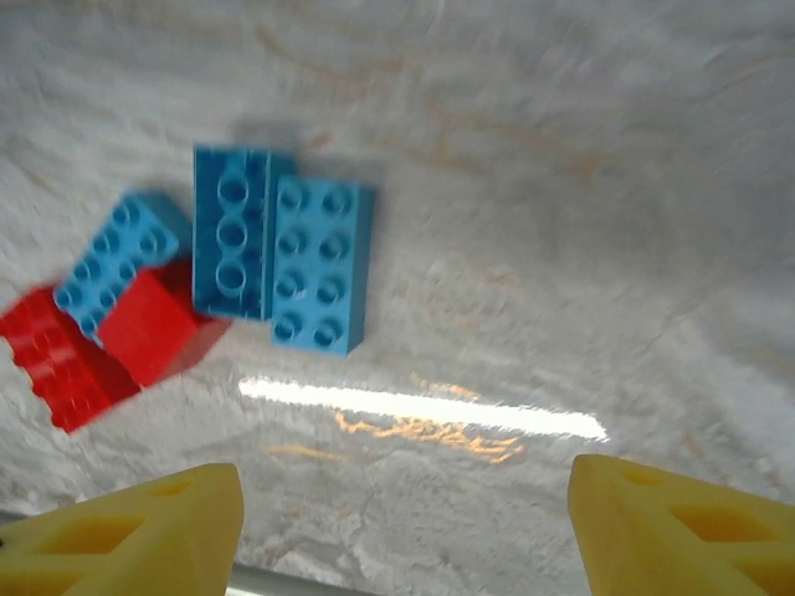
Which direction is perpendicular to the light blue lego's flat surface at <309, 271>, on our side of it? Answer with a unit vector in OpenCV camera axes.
x=-0.20, y=0.16, z=-0.97

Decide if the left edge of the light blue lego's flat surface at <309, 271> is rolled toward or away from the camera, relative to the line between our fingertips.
Away from the camera.

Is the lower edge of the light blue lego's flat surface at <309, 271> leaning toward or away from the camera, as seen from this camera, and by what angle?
Away from the camera by 7°.

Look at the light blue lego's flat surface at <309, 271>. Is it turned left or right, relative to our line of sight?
Left.

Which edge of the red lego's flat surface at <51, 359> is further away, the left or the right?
The left edge.

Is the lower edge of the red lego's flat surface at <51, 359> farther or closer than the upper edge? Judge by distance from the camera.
Farther.

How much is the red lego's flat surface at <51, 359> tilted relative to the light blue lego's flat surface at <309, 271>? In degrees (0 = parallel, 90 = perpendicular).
3°.

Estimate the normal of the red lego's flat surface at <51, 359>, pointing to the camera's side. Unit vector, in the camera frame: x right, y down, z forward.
x=-0.17, y=0.12, z=-0.98

